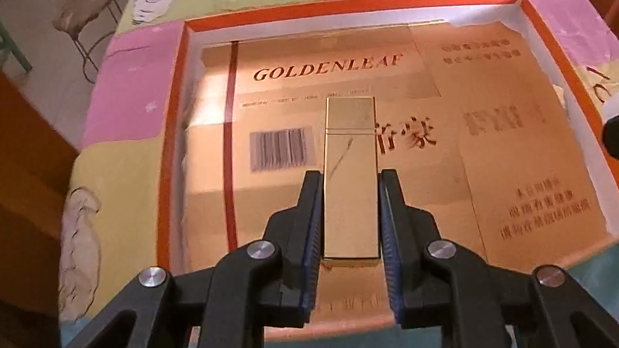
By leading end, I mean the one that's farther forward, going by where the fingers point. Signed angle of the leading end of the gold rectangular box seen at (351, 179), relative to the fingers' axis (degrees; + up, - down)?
44

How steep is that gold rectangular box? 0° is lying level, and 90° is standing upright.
7°

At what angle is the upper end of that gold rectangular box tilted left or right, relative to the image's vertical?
1° left

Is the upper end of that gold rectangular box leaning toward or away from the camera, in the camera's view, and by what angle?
17° away from the camera

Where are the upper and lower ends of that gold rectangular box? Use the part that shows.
(349, 96) and (353, 262)

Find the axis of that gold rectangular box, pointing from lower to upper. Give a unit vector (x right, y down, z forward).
[0.03, -0.95, 0.30]

